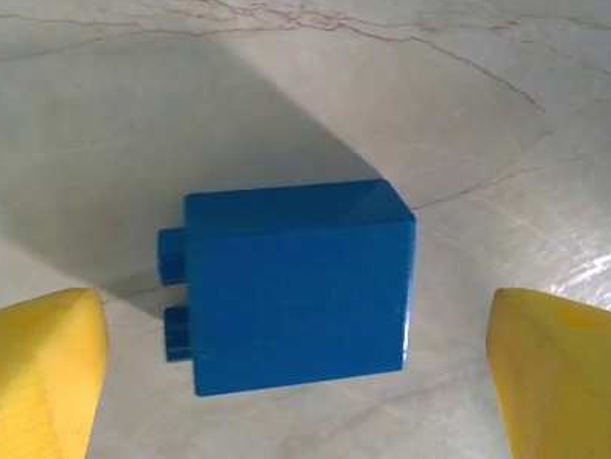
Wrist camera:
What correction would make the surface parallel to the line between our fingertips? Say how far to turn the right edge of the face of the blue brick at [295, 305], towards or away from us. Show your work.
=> Normal (right, down, forward): (0.20, 0.48, -0.85)
Line between the fingertips: (1.00, -0.01, 0.02)
Result: Turn it 10° towards us
